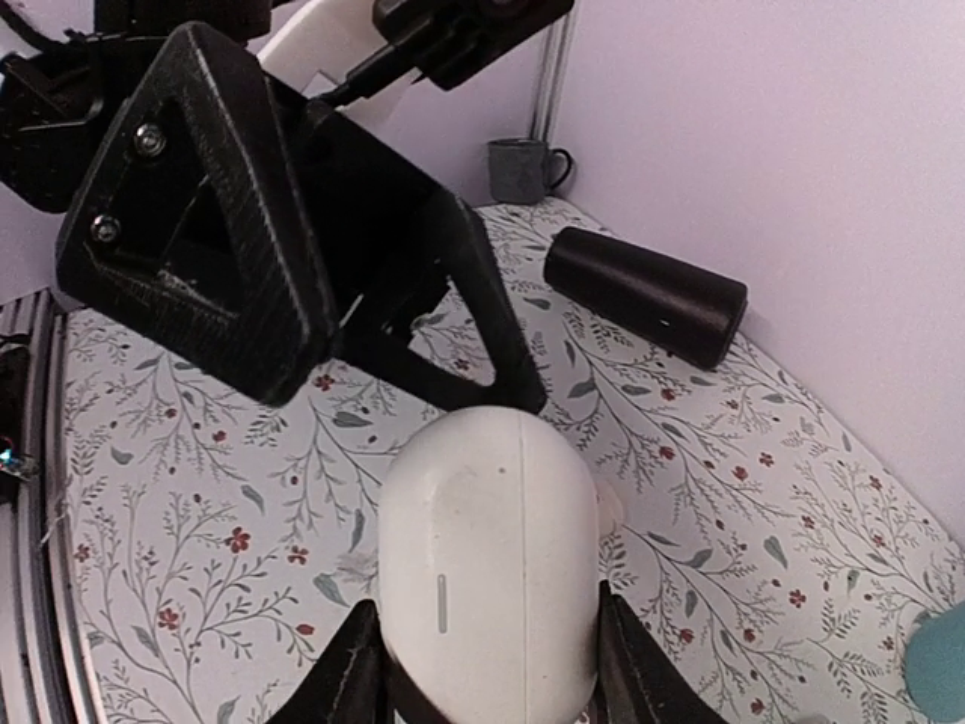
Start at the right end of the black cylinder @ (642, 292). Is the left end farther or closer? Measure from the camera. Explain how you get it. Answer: Ends: left (549, 252); right (734, 334)
Axis, right to left (right, down, forward): x=-0.79, y=-0.43, z=0.44
Result: farther
